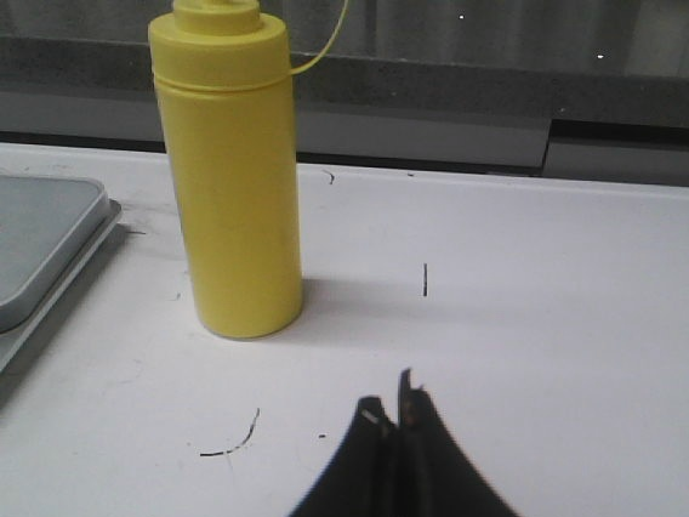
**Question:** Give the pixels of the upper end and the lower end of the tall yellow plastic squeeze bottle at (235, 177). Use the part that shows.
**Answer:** (211, 0) and (256, 336)

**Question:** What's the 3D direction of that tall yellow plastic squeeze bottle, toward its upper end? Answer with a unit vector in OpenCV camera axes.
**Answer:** x=-0.01, y=-0.82, z=-0.58

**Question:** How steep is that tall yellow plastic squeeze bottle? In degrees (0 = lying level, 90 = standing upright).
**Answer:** 88°

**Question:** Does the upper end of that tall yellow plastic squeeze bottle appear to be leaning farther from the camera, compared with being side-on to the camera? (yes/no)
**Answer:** no

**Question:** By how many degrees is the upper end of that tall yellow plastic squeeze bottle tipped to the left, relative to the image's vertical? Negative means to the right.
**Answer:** 8

